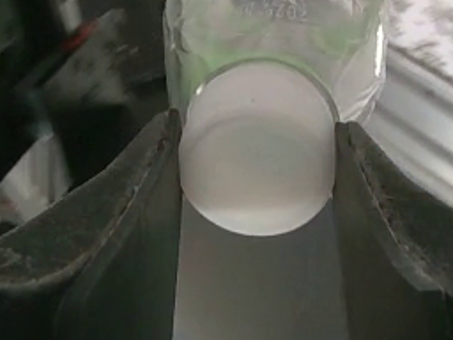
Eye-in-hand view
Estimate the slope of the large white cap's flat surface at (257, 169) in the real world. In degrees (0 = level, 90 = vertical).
50°.
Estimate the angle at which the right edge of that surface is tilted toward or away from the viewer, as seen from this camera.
0°.
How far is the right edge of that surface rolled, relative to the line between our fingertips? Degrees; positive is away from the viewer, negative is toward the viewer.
1
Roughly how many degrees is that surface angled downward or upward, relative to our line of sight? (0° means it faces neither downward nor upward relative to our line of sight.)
Downward by 26°.
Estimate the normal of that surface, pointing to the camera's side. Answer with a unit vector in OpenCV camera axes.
(-0.04, 0.45, -0.89)
